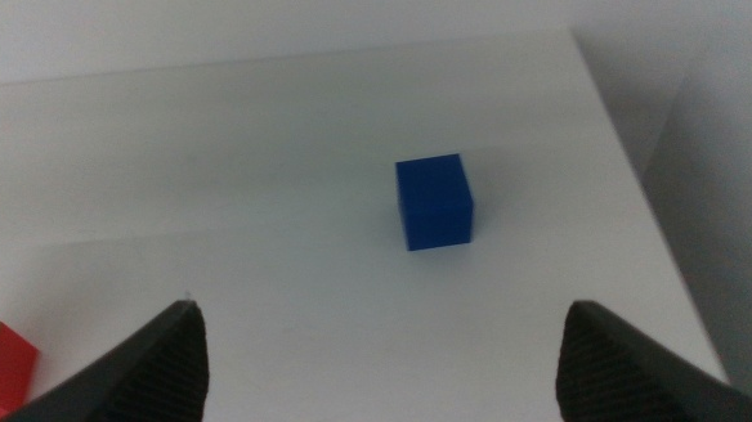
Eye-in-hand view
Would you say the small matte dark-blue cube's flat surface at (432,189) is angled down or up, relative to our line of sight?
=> Up.
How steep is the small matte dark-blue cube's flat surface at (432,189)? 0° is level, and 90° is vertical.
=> 4°.
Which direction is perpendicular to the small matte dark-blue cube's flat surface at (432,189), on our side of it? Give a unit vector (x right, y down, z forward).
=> (-0.13, -0.57, -0.81)
